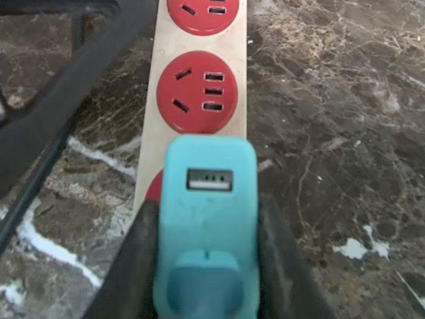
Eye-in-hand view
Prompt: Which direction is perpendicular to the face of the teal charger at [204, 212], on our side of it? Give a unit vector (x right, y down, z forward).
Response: x=0.02, y=-0.16, z=-0.99

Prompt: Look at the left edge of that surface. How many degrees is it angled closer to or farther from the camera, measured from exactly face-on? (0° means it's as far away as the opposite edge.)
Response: 0 deg

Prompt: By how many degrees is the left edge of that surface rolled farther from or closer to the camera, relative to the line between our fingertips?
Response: 0 deg

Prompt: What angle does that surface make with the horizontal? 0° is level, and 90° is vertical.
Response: 5 deg

